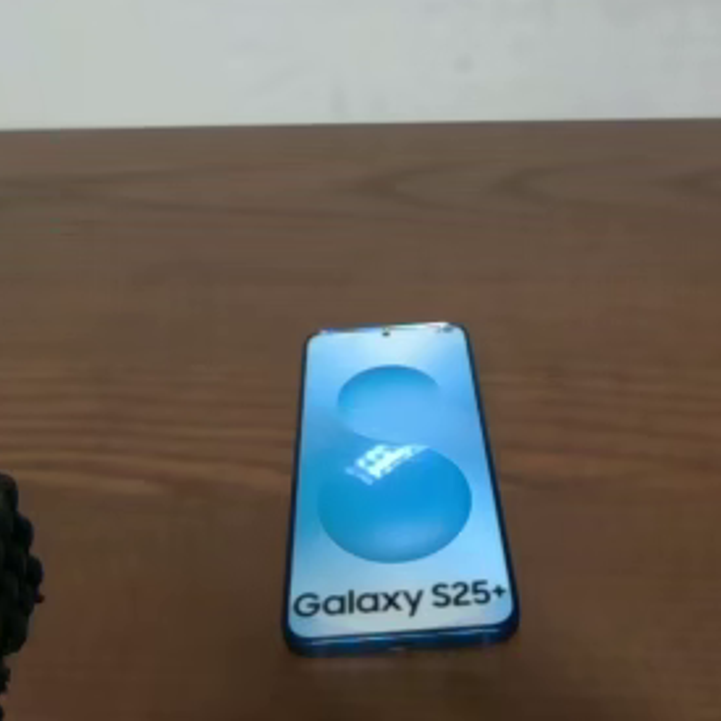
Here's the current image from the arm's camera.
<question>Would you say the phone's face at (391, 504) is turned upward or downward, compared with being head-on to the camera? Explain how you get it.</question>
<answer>Normal (right, down, forward): x=-0.07, y=-0.77, z=-0.63
Result: up</answer>
